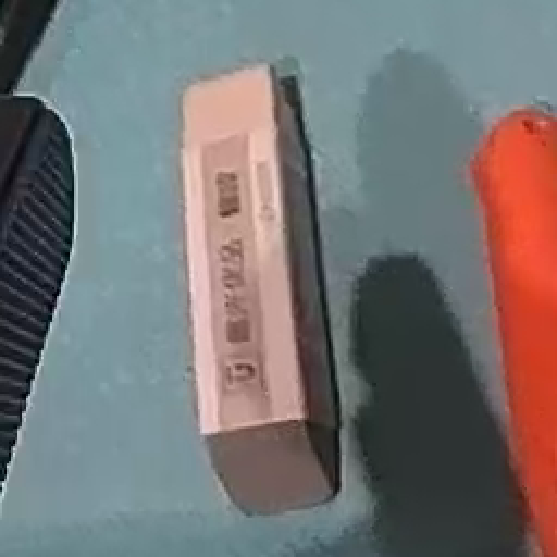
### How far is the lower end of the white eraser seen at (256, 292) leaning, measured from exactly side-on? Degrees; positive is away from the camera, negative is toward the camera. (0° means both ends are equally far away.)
-18

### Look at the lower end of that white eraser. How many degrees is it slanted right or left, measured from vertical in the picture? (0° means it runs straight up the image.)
5° right.

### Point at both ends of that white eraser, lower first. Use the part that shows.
(277, 514) and (237, 67)

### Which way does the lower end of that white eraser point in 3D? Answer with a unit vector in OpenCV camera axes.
[0.09, 0.95, -0.30]

